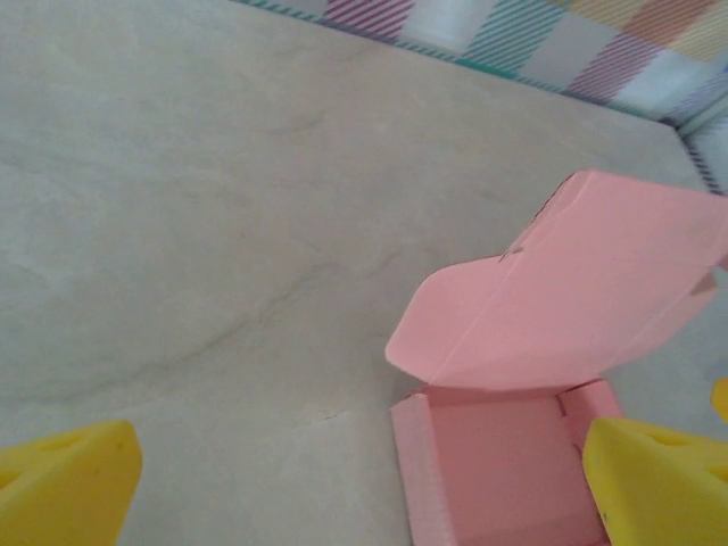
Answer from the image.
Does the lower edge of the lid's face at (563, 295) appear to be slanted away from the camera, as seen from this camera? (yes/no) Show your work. Normal (right, down, forward): x=0.25, y=0.67, z=-0.70
Result: Yes.
